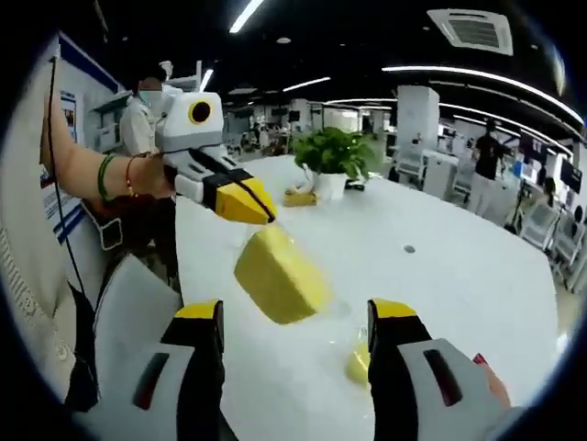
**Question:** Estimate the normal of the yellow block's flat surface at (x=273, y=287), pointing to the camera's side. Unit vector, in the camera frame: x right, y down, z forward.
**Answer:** (-0.57, 0.20, -0.79)

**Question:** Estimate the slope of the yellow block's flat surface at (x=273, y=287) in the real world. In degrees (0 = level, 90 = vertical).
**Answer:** 77 degrees

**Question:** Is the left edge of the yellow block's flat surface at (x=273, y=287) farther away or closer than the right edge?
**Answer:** farther away

